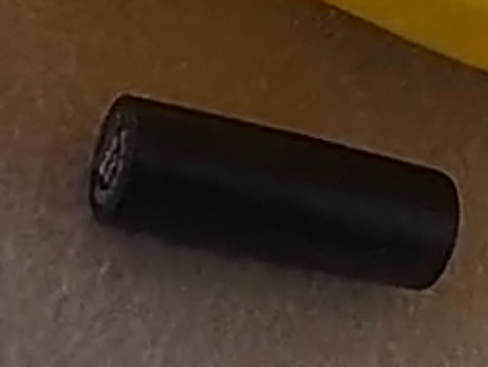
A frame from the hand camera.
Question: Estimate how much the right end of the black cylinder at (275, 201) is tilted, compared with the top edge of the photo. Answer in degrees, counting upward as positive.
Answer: -16

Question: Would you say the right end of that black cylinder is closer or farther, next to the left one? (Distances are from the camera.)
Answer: farther

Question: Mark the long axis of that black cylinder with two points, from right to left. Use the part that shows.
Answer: (455, 253) and (92, 150)

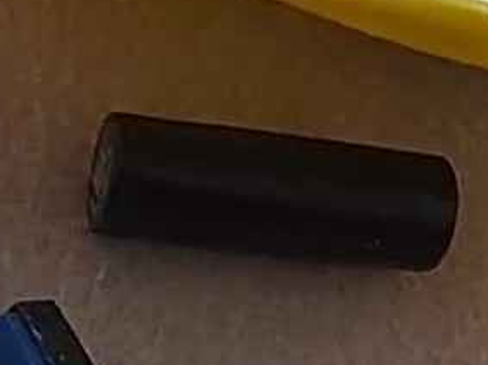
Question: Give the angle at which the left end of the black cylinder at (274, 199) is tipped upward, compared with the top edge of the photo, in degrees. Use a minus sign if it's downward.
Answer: 7

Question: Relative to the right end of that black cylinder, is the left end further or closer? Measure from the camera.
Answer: closer

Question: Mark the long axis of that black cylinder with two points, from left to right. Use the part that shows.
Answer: (88, 176) and (457, 220)

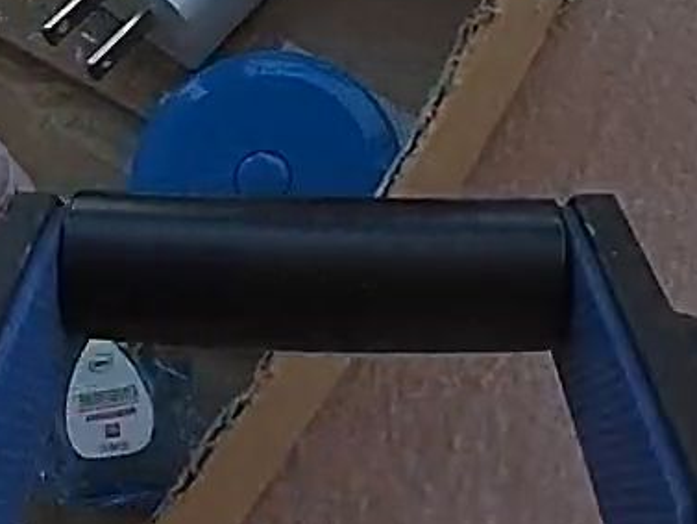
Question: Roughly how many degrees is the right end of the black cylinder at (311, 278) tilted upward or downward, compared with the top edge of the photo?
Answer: downward by 2°

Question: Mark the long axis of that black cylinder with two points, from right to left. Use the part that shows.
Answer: (572, 279) and (51, 264)

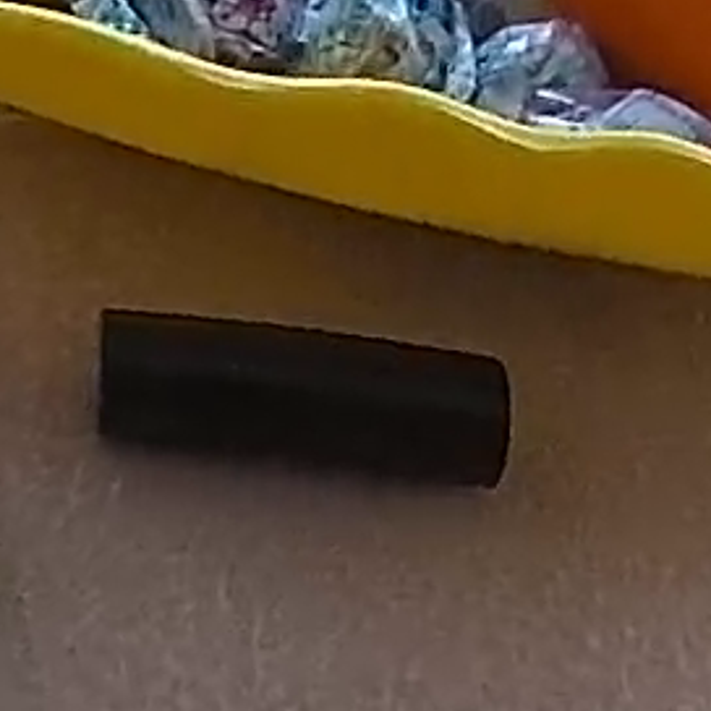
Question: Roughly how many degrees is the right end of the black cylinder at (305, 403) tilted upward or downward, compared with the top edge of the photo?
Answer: downward by 7°

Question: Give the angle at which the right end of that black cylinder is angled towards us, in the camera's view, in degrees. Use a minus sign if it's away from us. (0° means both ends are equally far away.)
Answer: -6

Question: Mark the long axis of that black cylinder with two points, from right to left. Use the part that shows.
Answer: (513, 433) and (96, 382)

